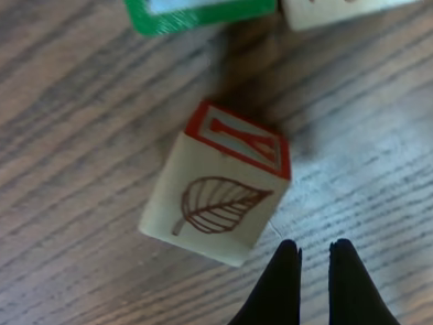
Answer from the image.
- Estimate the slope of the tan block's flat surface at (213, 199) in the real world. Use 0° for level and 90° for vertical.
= 12°
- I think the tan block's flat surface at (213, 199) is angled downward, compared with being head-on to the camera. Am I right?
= Yes
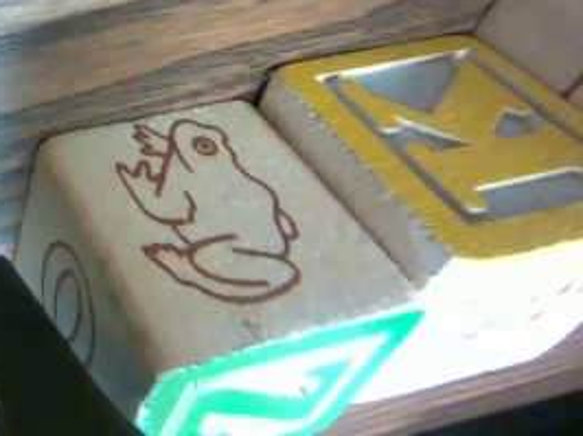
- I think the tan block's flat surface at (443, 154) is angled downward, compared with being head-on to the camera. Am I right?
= No
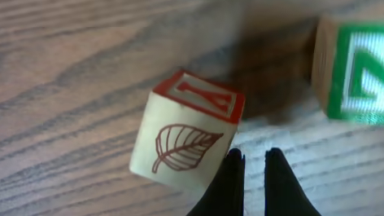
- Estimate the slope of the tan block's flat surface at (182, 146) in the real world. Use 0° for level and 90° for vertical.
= 10°
